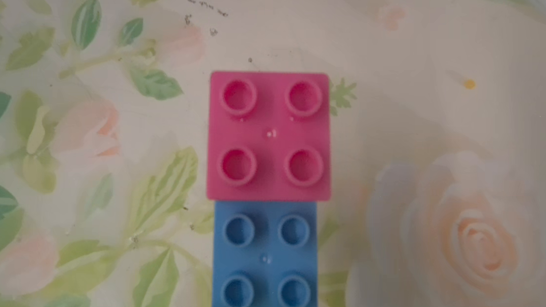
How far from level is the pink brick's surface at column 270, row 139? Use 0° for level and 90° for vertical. 9°
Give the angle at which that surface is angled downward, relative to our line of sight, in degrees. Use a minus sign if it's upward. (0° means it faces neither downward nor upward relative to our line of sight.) -7
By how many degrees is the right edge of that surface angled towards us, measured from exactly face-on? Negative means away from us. -2
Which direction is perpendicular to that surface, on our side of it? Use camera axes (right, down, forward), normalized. [0.04, -0.08, -1.00]
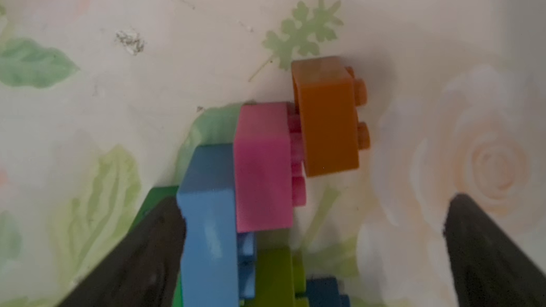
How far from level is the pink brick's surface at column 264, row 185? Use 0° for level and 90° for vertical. 2°
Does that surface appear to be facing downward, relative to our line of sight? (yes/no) yes
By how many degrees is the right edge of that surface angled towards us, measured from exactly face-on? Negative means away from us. 2
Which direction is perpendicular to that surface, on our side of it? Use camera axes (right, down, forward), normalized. [-0.02, 0.45, -0.89]
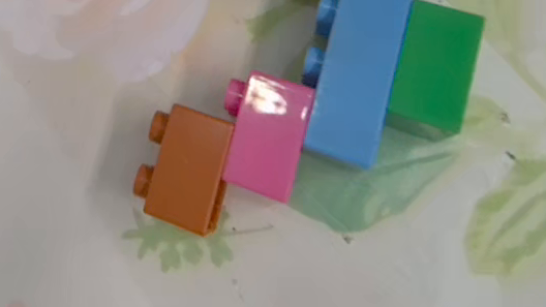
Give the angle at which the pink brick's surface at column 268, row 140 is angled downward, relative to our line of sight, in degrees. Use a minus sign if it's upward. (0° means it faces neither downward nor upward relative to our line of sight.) -1
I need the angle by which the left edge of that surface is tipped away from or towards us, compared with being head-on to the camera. away by 3°
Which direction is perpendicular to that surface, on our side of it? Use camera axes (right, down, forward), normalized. [-0.04, 0.00, -1.00]
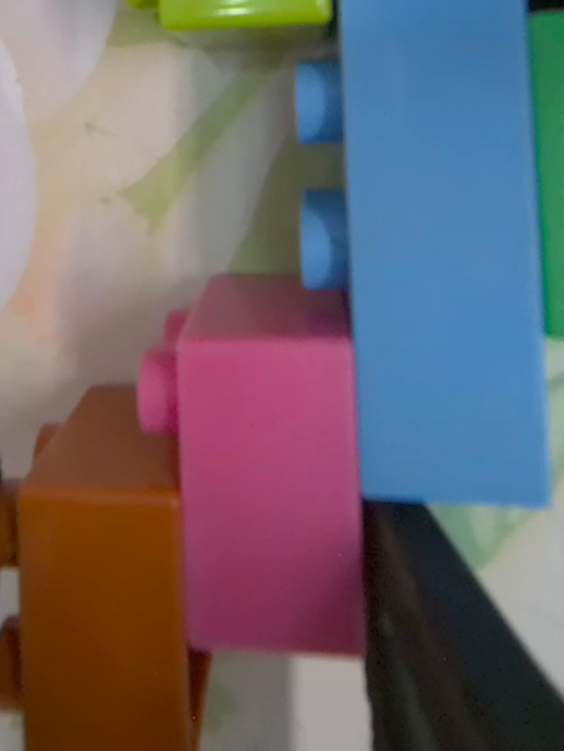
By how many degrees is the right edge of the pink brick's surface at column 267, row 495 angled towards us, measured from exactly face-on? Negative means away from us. 6
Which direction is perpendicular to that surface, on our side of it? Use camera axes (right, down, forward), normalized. [-0.07, 0.33, -0.94]
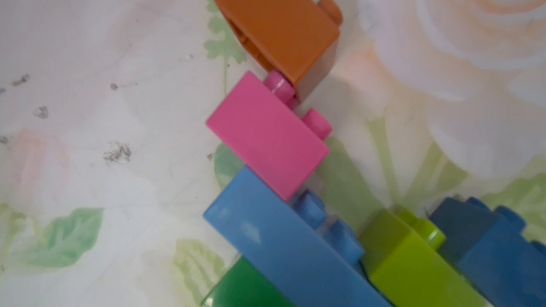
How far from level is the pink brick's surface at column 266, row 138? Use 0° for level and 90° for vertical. 5°
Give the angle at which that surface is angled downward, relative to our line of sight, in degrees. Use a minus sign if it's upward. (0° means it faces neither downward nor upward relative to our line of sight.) -5
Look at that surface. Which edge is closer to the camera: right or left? right
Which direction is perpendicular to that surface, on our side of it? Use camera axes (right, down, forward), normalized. [-0.23, -0.04, -0.97]
